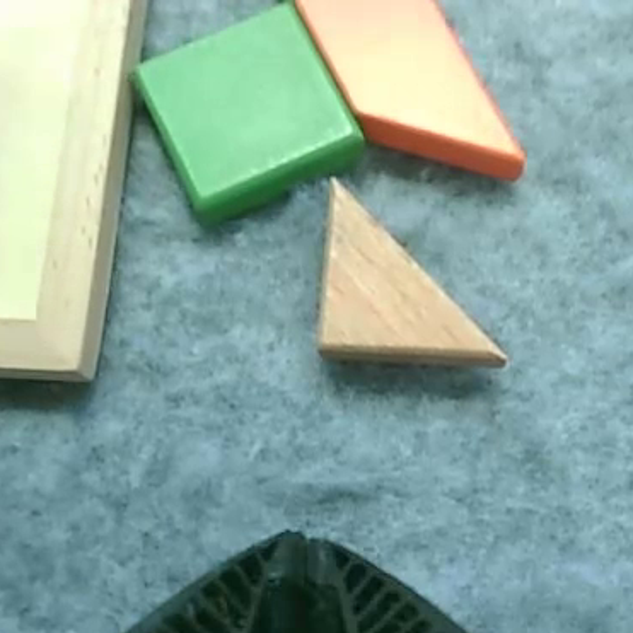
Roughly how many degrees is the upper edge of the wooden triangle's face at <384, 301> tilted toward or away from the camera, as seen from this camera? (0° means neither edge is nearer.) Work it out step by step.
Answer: Normal (right, down, forward): (-0.07, -0.35, -0.94)
Result: away from the camera by 21°
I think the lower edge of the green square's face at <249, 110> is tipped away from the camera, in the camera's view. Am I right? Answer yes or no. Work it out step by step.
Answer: Normal (right, down, forward): (-0.06, -0.32, -0.95)
Result: no
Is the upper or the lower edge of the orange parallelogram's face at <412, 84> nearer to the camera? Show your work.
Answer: Normal (right, down, forward): (-0.05, -0.35, -0.94)
Result: the lower edge
